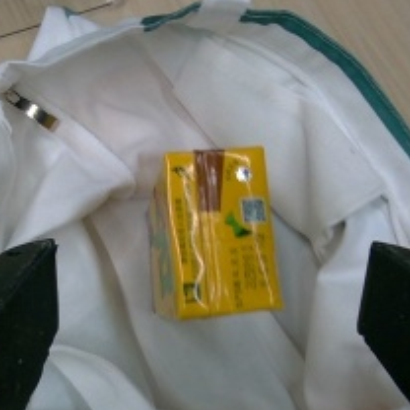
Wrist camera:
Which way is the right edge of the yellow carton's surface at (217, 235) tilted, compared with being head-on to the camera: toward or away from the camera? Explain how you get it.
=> Normal (right, down, forward): [0.19, -0.24, -0.95]
Result: away from the camera
